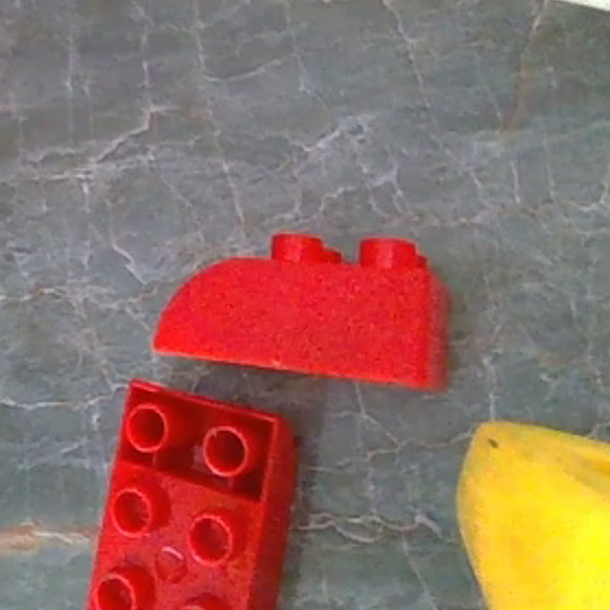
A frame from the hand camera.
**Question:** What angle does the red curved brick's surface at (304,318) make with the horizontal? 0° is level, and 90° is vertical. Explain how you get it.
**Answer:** Normal (right, down, forward): (-0.23, -0.10, -0.97)
Up: (-0.24, -0.08, -0.97)
Result: 1°

